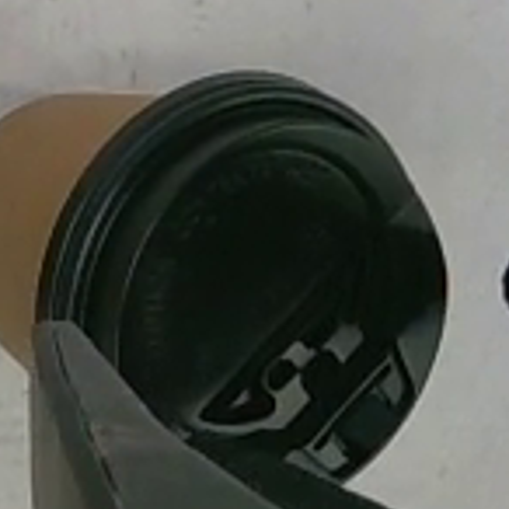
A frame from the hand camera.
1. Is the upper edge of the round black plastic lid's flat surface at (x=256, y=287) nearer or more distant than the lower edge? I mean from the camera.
nearer
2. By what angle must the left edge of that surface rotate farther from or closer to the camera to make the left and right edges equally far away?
turn it farther from the camera by 35 degrees
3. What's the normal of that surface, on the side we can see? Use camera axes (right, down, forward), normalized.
[0.56, 0.22, -0.80]
